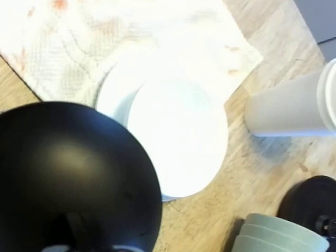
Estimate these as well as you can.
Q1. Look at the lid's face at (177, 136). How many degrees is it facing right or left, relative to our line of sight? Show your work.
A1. Normal (right, down, forward): [0.66, -0.11, -0.74]
Result: 43 degrees right

